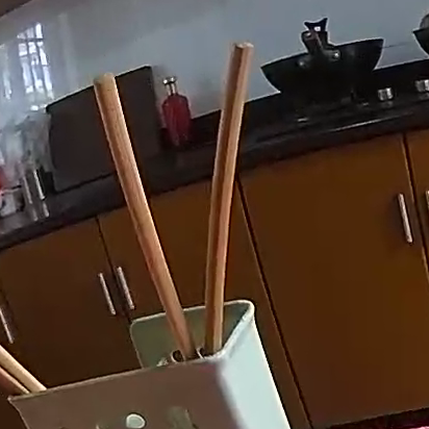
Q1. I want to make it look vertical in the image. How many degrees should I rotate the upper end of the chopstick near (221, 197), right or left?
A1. turn it left by 5 deg

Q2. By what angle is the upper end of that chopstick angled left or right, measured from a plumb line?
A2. right by 19 deg

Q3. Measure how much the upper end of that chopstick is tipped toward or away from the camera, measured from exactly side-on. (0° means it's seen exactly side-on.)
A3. toward by 25 deg

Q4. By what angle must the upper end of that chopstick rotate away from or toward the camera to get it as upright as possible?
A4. turn it away from the camera by 18 deg

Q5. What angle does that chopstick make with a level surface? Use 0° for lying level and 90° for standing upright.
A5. 64 deg

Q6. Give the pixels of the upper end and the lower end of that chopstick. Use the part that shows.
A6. (243, 42) and (213, 353)

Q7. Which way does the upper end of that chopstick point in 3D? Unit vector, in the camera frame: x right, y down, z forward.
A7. (0.05, -0.90, -0.43)

